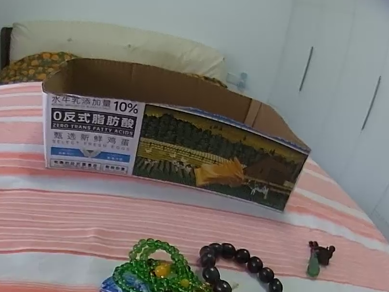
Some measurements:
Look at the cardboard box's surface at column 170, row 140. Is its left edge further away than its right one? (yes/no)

no

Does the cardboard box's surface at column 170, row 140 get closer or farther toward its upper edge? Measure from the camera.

closer

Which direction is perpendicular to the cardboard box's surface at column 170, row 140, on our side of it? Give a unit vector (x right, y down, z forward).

[0.20, 0.40, -0.89]

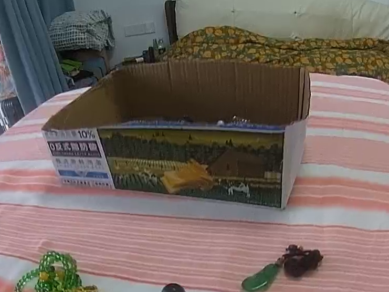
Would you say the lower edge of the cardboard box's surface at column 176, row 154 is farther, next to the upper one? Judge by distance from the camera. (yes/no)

yes

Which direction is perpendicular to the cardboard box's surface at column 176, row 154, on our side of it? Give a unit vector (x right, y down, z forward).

[-0.31, 0.47, -0.82]

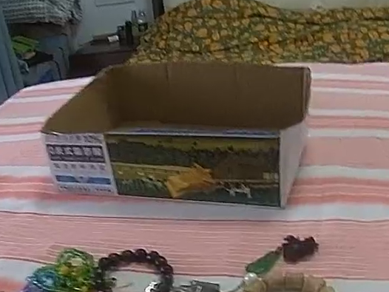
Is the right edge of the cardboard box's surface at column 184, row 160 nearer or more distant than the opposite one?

nearer

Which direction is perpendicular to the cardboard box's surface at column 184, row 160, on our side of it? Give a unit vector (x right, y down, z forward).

[-0.28, 0.45, -0.85]

